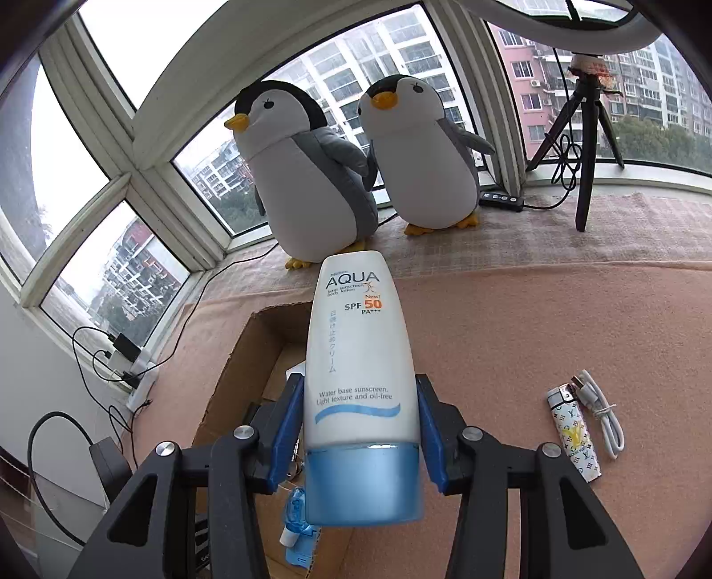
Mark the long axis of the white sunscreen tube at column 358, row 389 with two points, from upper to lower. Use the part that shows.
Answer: column 351, row 251 and column 365, row 525
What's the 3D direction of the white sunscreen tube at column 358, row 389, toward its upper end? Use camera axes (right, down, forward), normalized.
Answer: (-0.05, -0.76, 0.65)
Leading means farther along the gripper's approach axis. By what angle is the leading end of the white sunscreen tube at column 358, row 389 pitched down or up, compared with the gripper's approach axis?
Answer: 39° up.
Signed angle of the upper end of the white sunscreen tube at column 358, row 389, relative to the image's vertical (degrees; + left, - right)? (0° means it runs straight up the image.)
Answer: 3
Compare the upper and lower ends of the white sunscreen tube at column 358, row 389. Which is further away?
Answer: Upper.
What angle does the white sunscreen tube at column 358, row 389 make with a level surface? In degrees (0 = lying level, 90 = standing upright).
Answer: 6°.
